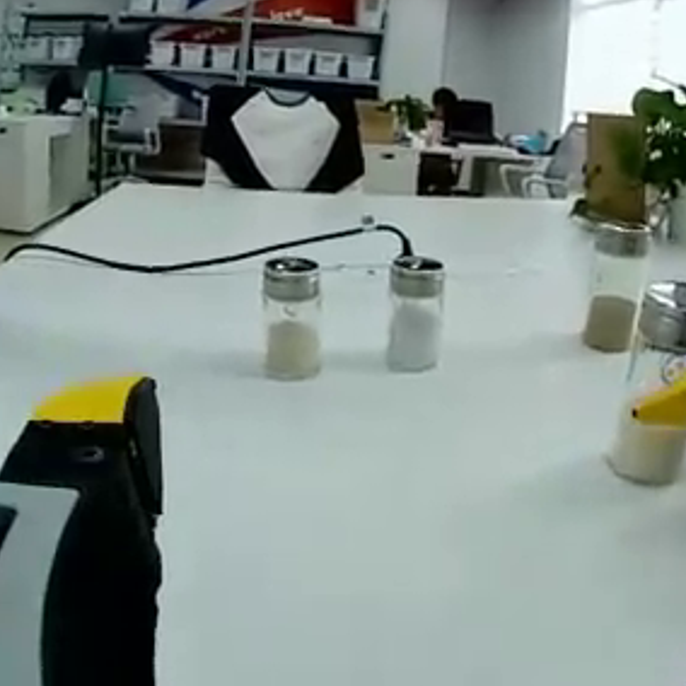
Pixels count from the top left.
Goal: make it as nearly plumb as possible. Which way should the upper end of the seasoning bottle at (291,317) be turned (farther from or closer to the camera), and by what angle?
turn it closer to the camera by 2 degrees
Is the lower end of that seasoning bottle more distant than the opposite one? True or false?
true
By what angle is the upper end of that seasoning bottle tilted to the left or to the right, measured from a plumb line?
to the left by 2 degrees
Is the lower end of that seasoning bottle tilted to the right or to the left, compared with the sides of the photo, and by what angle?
to the right by 3 degrees
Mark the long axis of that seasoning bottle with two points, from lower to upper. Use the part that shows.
(295,378) and (289,256)
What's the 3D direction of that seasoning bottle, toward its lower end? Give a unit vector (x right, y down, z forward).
x=0.00, y=0.91, z=0.42
